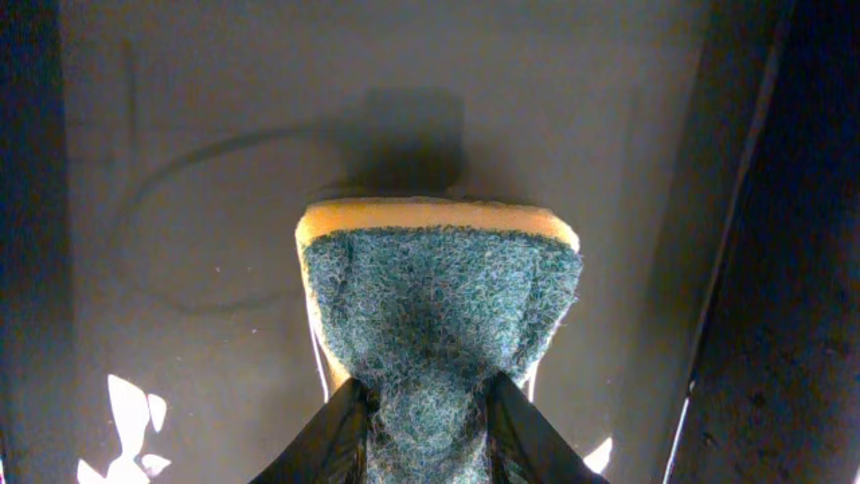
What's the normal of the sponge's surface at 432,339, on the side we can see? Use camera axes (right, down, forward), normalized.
[0.04, 0.22, -0.97]
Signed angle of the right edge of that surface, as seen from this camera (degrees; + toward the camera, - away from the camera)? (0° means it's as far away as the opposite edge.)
-3
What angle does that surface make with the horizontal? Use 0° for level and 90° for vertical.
1 degree
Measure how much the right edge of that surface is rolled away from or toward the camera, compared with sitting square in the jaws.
3 degrees away from the camera
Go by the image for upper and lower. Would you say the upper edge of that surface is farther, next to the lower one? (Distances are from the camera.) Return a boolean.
False
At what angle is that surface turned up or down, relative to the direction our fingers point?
13 degrees up
